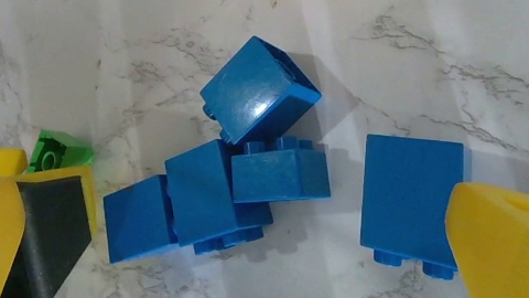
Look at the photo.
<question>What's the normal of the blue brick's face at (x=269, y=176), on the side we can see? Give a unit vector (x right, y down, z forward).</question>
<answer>(-0.46, -0.06, -0.88)</answer>
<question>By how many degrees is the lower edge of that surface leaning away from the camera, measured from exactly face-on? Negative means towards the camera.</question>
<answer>-1</answer>
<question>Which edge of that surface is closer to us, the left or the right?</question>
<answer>right</answer>
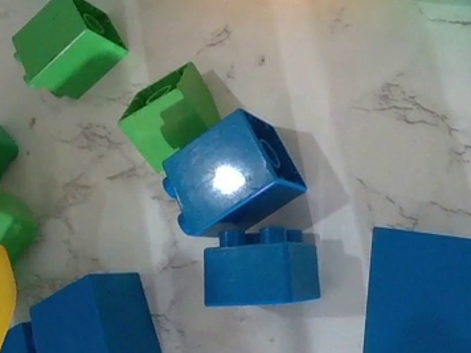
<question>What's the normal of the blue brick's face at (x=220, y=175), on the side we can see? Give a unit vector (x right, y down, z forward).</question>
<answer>(-0.45, -0.12, -0.88)</answer>
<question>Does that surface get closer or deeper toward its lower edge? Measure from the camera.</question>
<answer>closer</answer>
